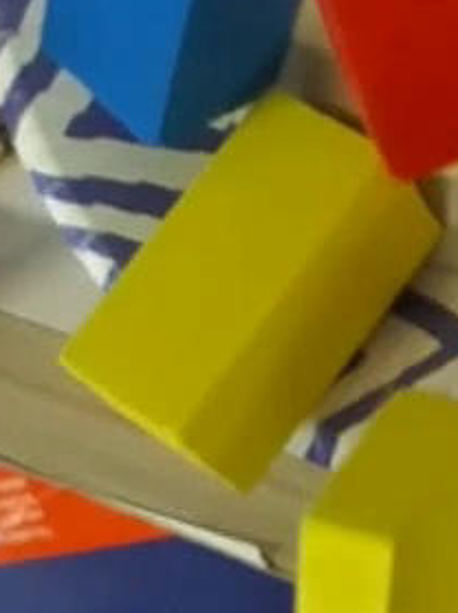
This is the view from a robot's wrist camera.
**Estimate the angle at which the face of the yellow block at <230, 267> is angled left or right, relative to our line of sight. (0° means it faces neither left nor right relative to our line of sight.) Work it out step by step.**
Normal (right, down, forward): (-0.36, -0.36, -0.86)
Result: Left by 23°.

